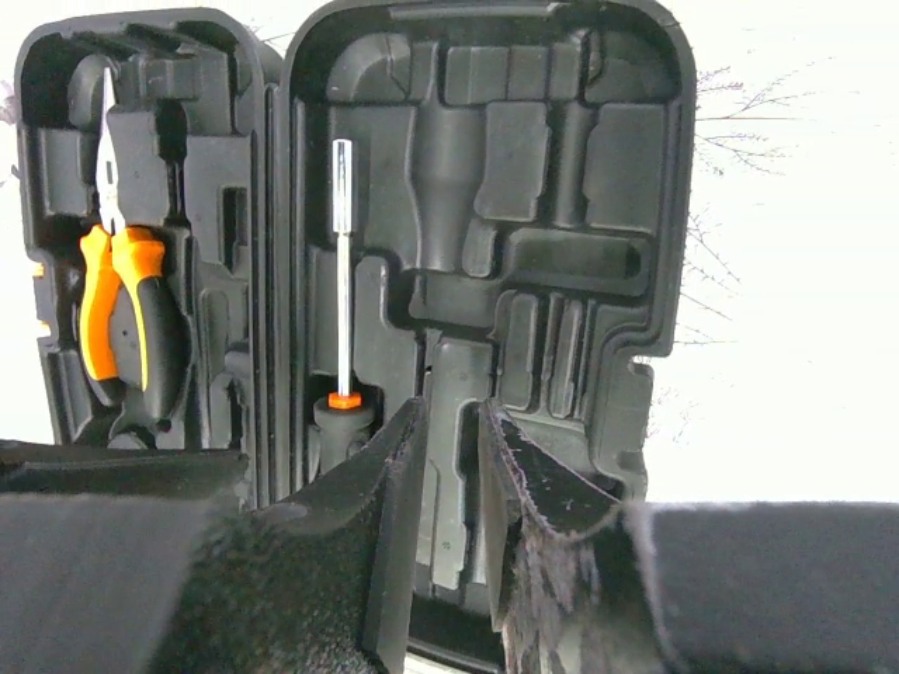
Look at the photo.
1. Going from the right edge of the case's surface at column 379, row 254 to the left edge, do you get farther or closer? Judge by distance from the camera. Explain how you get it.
Normal (right, down, forward): [-0.36, 0.17, -0.92]
Result: farther
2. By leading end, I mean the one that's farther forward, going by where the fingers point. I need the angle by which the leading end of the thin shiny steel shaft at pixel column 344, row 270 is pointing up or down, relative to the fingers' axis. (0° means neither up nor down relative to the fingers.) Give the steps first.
Ends: upper column 341, row 139; lower column 346, row 395
Axis, lower to upper (right, down, forward): [0.02, -0.97, -0.22]
Fingers: [0.01, -0.76, 0.65]
Result: up by 53°
